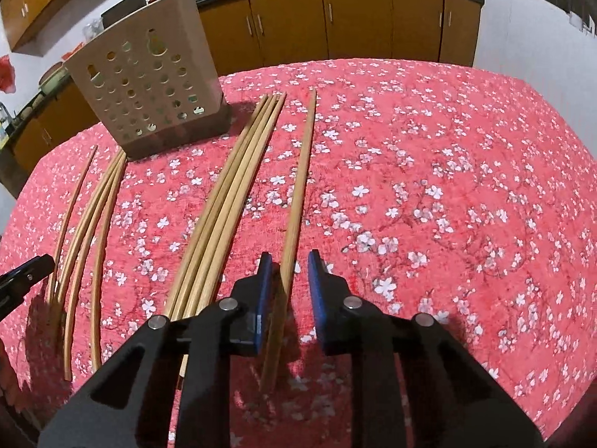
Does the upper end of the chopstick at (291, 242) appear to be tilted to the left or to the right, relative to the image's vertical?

right

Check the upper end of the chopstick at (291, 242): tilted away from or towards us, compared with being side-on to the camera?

away

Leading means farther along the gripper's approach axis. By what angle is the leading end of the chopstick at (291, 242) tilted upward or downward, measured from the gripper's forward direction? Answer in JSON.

{"direction": "up", "degrees": 39}

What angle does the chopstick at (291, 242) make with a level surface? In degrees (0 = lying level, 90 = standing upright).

0°

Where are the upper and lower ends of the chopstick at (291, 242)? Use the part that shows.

(314, 89) and (266, 393)

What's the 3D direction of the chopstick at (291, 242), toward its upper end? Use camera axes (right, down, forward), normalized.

x=0.12, y=-0.86, z=0.50

